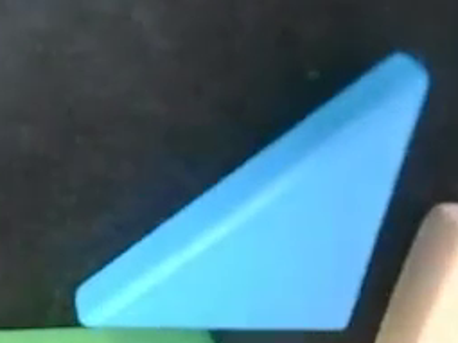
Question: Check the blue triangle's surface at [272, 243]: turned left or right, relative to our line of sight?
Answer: right

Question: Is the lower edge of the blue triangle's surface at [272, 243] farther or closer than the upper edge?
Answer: farther

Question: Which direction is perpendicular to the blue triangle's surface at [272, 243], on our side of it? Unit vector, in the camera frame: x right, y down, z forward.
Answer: x=0.18, y=0.46, z=-0.87

